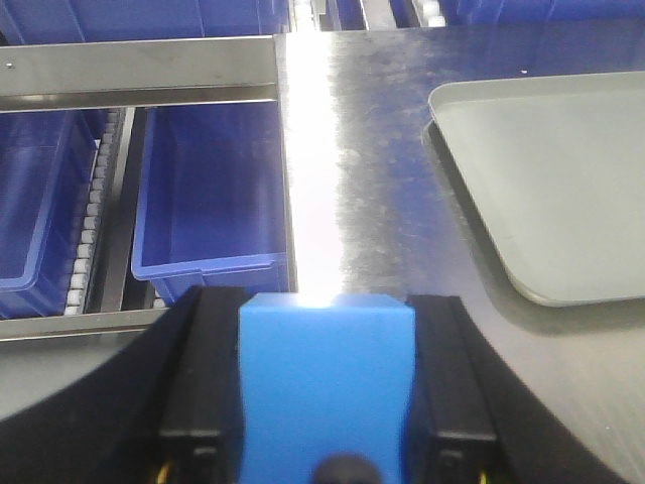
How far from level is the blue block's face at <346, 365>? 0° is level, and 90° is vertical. 51°
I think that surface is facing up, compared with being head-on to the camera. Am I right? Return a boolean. false
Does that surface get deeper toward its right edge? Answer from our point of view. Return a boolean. true
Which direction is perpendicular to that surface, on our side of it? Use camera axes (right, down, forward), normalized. x=0.11, y=0.19, z=-0.98
